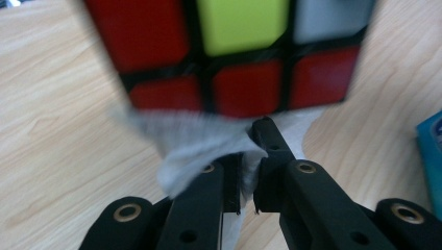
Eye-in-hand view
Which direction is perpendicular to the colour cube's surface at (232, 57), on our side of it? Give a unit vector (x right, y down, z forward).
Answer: [0.13, 0.67, -0.73]
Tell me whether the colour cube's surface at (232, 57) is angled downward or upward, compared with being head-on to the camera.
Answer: down
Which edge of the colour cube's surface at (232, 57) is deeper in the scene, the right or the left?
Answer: right
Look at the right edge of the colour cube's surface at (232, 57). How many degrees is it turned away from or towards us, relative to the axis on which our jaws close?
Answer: away by 7 degrees
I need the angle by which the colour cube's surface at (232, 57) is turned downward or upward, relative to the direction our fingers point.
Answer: down by 25 degrees
